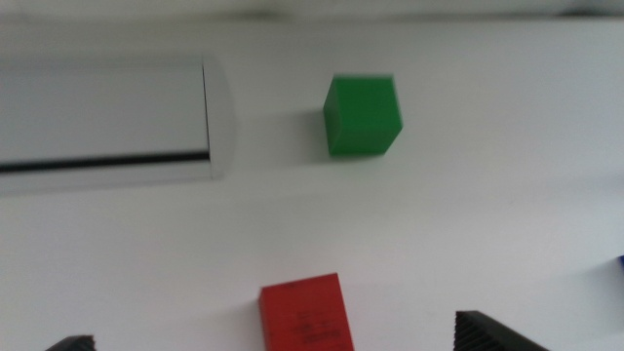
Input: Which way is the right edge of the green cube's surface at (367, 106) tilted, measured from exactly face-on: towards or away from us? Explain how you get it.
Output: Normal (right, down, forward): (0.12, -0.38, -0.92)
Result: away from us
